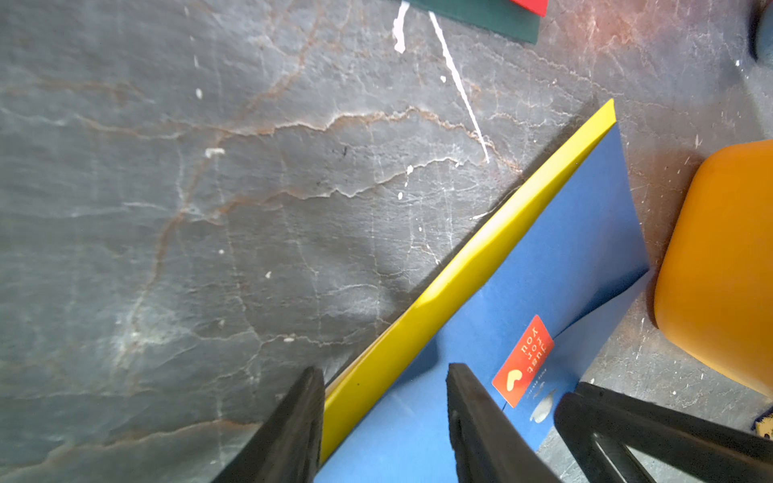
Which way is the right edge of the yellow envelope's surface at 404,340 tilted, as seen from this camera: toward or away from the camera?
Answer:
Away
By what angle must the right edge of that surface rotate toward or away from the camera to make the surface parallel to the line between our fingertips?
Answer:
Turn it toward the camera by 25 degrees
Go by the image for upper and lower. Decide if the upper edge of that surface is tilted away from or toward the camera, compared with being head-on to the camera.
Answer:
Toward
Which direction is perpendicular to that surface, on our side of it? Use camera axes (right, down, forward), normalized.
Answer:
(0.42, 0.14, -0.90)
